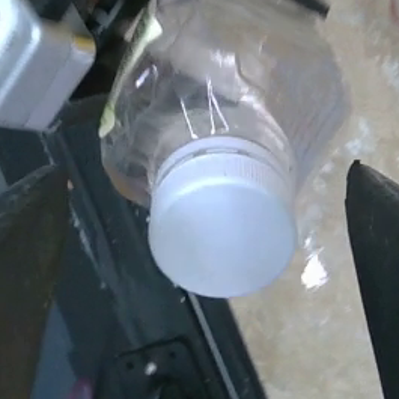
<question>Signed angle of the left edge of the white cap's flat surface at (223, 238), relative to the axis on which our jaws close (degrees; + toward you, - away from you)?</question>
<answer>0</answer>
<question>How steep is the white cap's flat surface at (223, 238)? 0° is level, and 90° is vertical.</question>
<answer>20°</answer>
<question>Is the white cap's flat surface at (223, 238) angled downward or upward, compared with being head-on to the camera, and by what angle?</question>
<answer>36° downward</answer>
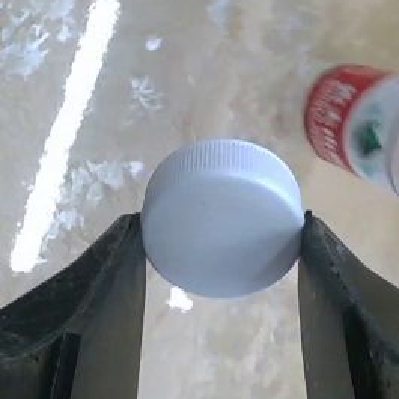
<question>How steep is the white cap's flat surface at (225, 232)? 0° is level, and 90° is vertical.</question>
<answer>25°</answer>
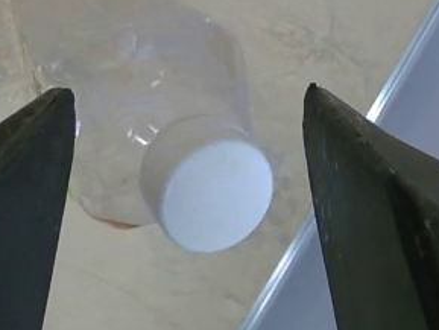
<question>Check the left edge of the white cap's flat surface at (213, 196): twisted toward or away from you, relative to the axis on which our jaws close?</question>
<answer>Toward me</answer>
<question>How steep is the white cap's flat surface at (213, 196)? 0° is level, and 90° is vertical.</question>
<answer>3°</answer>
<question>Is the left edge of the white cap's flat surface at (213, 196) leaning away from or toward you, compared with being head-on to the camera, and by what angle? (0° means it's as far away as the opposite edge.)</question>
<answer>24° toward me</answer>
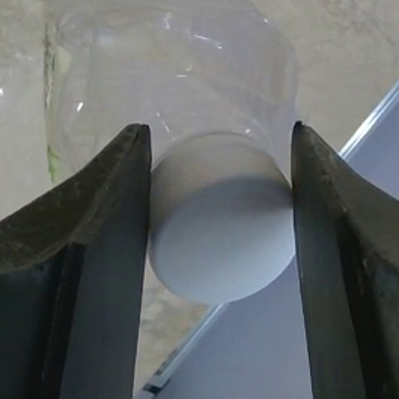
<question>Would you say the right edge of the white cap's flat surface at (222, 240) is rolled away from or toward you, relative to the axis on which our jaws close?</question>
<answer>Away from me</answer>
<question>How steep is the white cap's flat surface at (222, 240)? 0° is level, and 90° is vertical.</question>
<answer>11°</answer>
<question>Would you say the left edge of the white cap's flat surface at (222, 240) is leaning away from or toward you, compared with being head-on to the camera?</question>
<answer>Toward me</answer>
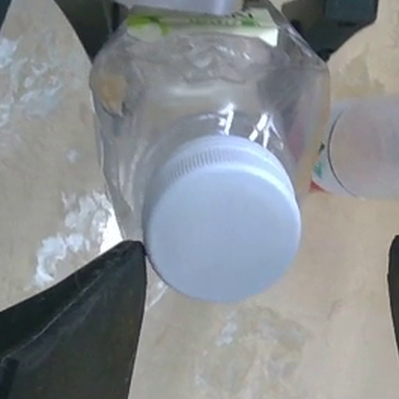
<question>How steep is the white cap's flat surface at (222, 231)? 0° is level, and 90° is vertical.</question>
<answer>24°</answer>
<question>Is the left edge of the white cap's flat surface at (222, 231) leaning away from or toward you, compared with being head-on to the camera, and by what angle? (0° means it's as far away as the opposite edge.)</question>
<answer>2° toward me</answer>
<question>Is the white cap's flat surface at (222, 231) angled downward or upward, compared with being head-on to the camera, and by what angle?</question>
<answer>23° downward</answer>
